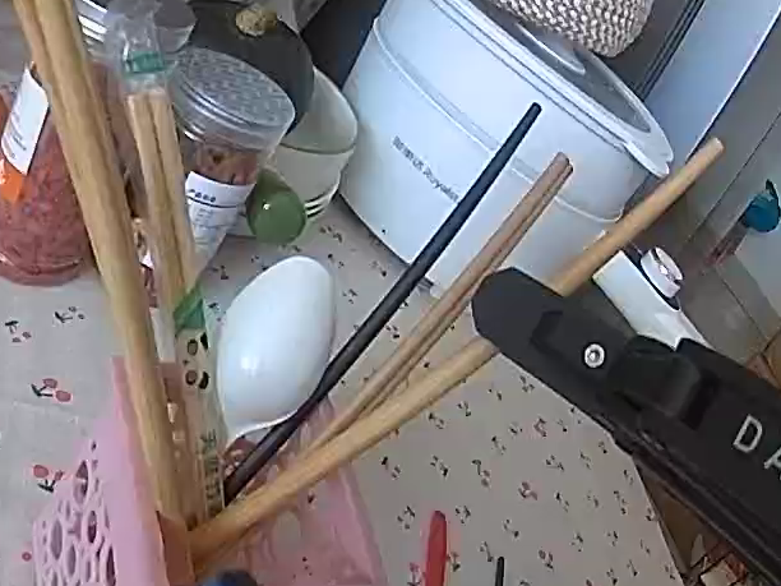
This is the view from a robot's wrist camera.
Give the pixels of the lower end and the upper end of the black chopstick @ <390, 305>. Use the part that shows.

<224, 496> and <538, 103>

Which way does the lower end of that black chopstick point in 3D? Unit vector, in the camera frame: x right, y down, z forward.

x=-0.62, y=0.74, z=-0.26

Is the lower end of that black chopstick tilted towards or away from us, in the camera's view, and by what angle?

16 degrees towards.

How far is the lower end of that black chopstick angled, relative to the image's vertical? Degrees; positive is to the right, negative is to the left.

-39

